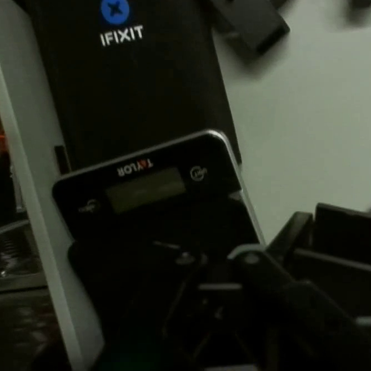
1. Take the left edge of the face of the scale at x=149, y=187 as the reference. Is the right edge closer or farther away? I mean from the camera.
Closer
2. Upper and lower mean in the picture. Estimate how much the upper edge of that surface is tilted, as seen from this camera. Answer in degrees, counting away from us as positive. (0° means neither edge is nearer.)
-16
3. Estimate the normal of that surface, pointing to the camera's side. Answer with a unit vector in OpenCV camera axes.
x=-0.28, y=0.25, z=-0.93
